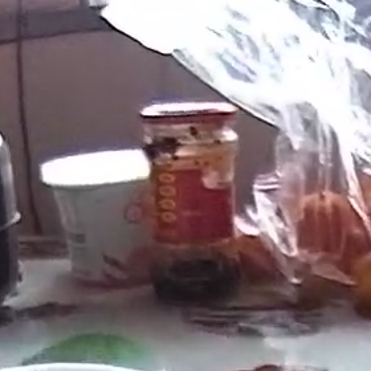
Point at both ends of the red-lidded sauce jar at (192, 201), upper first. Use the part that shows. (188, 101) and (198, 302)
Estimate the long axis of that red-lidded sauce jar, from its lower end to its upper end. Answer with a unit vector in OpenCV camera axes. (-0.06, -0.98, -0.20)
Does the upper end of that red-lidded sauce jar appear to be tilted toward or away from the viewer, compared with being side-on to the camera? Toward the viewer.
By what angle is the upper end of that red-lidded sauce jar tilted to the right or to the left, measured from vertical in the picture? 3 deg to the left.
